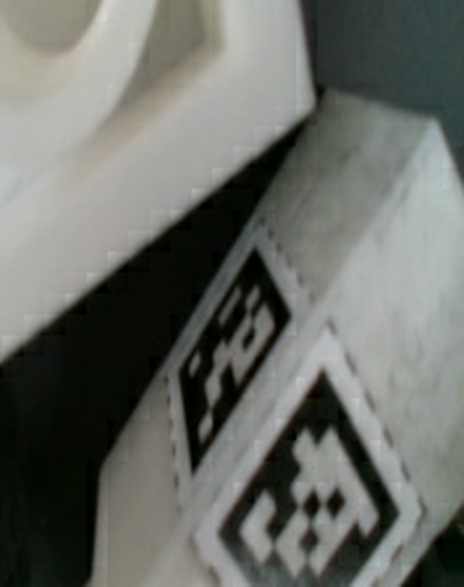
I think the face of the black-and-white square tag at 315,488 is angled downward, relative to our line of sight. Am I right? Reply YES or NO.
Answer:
YES
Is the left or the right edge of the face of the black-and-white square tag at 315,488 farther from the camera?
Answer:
The right edge
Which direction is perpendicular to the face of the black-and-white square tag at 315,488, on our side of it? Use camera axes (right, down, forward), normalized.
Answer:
x=0.22, y=0.32, z=-0.92
